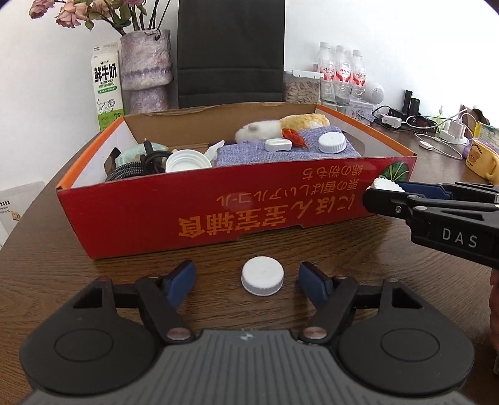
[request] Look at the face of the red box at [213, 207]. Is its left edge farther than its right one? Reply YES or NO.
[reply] NO
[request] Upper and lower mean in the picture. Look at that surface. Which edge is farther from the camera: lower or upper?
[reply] The lower edge.
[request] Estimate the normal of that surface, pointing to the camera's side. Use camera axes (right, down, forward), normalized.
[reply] (0.26, 0.59, -0.76)
